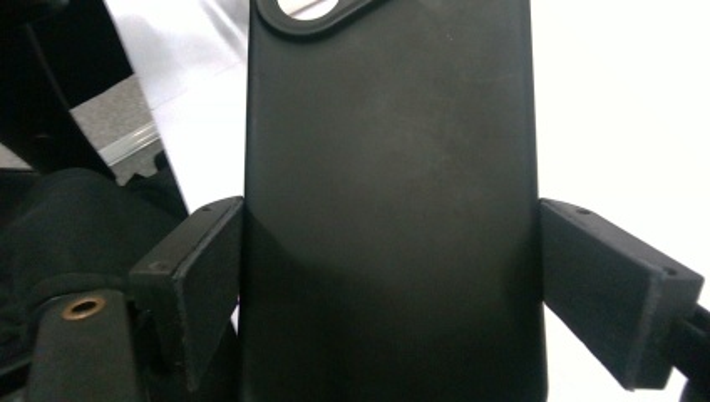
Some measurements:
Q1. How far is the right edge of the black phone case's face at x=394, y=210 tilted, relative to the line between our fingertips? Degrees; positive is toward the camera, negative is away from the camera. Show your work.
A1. Normal (right, down, forward): [-0.05, -0.05, -1.00]
Line between the fingertips: [1.00, 0.01, 0.01]
Result: 3

